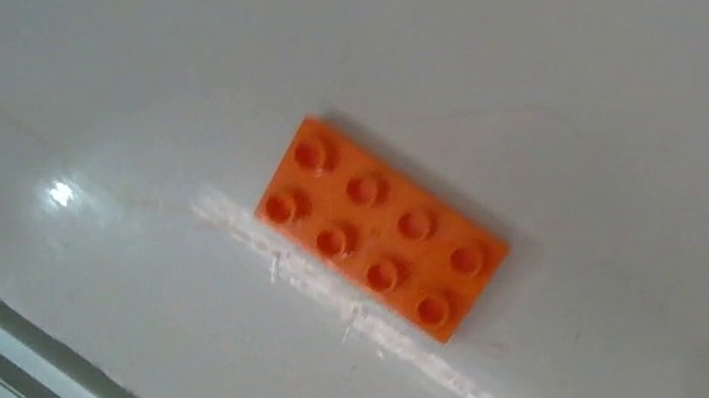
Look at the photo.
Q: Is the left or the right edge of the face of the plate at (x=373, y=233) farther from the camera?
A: The left edge
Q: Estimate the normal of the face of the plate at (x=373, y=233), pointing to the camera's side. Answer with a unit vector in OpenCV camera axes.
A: x=-0.33, y=0.00, z=-0.94
